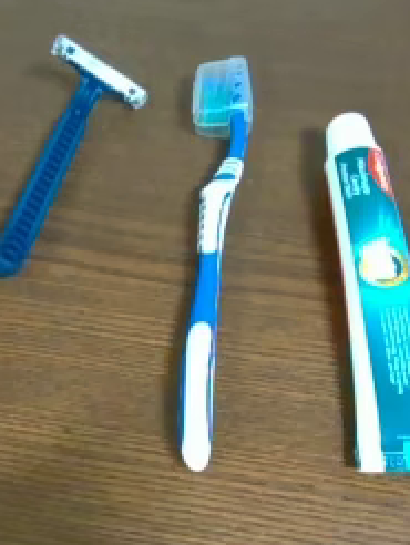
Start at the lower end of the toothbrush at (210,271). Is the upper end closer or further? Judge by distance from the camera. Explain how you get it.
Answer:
Ends: upper (235,58); lower (186,469)
Axis, lower to upper (right, down, forward): x=0.08, y=-0.74, z=0.67
Result: further
